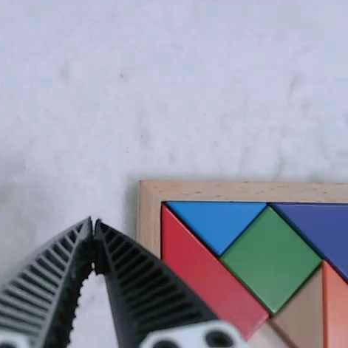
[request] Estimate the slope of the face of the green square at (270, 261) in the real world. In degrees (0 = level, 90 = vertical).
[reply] 1 degree
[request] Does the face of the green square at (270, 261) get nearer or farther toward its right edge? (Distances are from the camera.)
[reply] farther
